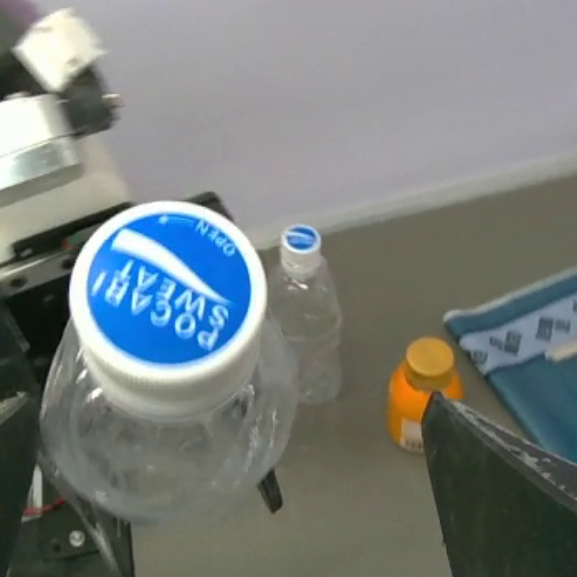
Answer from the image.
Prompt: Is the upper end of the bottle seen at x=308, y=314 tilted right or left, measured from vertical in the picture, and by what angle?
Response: Left by 12°

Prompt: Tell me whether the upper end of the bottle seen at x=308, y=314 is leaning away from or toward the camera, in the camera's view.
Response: Toward the camera

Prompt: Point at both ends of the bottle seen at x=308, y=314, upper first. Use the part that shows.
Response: x=289, y=226 and x=327, y=402

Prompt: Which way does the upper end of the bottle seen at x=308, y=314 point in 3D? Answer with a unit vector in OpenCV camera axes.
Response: [-0.17, -0.70, -0.70]

